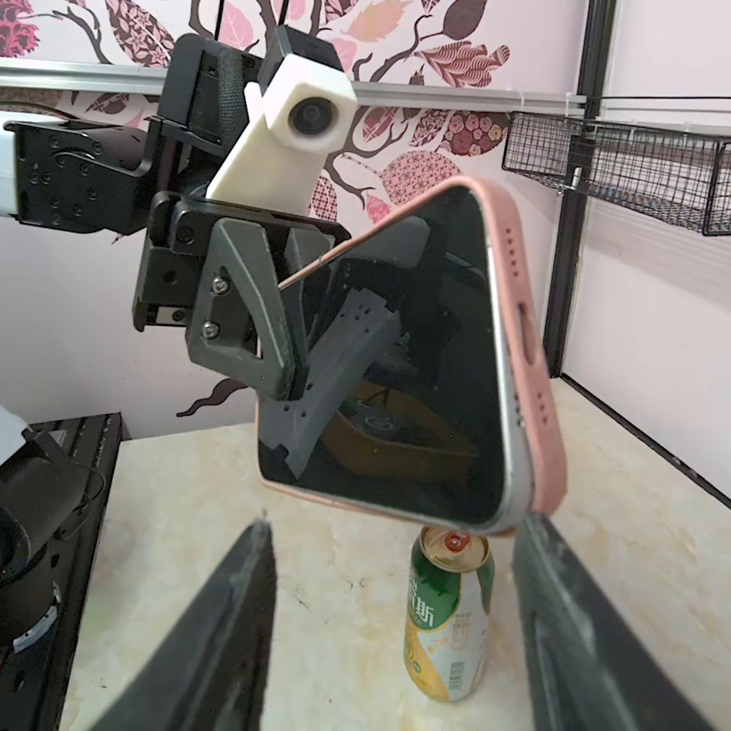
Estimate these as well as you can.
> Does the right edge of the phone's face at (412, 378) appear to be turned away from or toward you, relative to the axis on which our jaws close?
toward me
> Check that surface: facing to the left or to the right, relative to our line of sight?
to the left
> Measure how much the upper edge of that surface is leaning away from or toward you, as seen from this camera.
0°
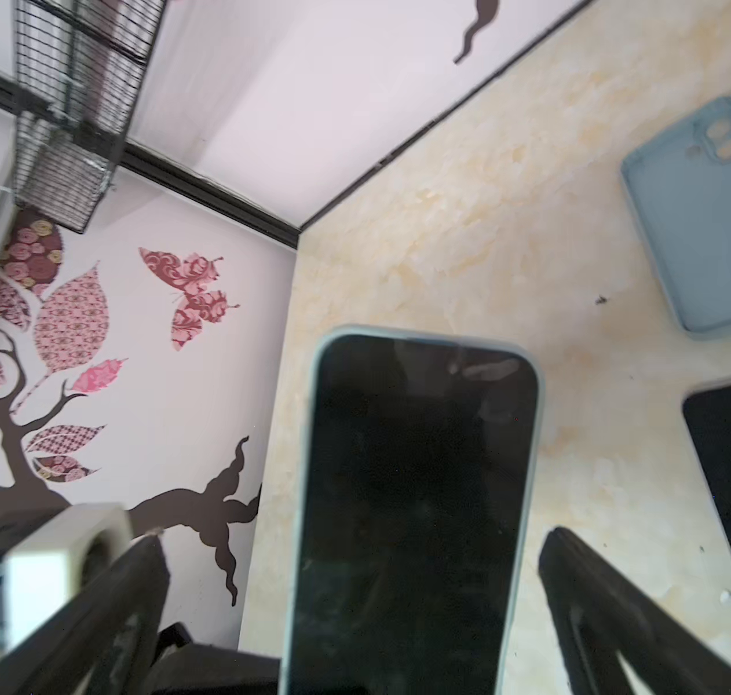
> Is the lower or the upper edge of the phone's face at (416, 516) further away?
the lower edge
